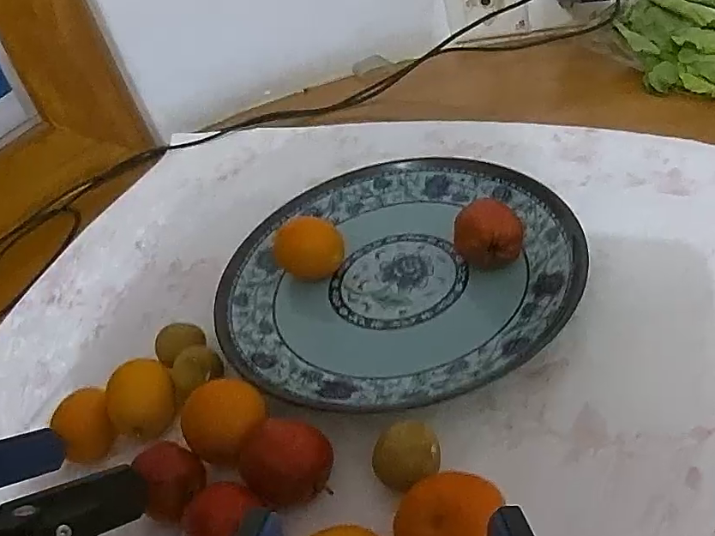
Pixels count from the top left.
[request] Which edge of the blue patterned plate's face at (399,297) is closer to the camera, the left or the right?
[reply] right
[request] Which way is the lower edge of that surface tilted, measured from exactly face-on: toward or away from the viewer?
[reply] toward
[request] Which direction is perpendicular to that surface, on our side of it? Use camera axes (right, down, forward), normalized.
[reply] (-0.25, -0.75, -0.61)
